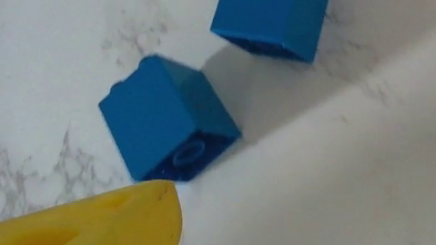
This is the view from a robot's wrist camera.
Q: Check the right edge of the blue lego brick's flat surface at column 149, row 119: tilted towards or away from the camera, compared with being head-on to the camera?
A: towards
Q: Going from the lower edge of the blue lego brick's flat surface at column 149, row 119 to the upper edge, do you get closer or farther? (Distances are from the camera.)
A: farther
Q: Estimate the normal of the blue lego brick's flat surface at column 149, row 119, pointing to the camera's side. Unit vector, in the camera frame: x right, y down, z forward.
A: x=-0.55, y=-0.13, z=-0.83
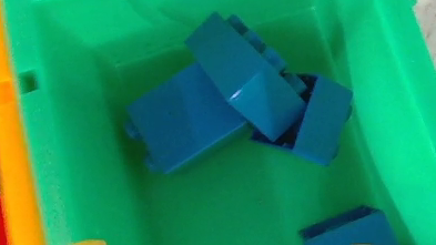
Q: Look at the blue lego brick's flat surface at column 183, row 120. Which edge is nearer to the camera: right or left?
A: right
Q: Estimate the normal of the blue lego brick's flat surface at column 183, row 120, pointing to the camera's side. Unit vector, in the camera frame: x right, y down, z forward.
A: x=-0.14, y=-0.11, z=-0.98
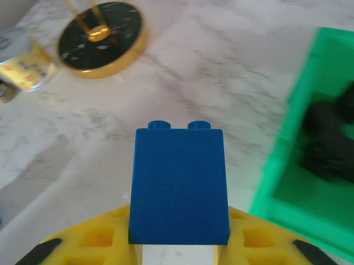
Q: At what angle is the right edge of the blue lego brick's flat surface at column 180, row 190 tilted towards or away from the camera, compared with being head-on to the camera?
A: towards by 1°
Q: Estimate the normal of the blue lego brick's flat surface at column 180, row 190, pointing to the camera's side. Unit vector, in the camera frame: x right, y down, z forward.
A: x=-0.04, y=-0.38, z=-0.93
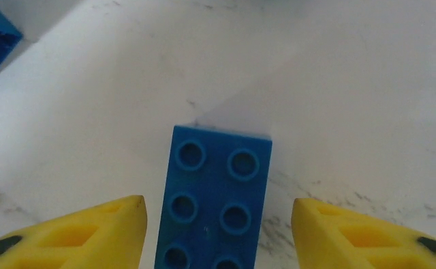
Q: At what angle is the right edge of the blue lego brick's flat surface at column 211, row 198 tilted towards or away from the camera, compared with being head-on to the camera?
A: towards by 7°
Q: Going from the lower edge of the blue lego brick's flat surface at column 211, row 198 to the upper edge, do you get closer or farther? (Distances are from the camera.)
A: closer
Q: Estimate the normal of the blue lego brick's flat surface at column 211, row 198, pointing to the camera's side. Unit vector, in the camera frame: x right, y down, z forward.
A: x=-0.09, y=0.08, z=-0.99
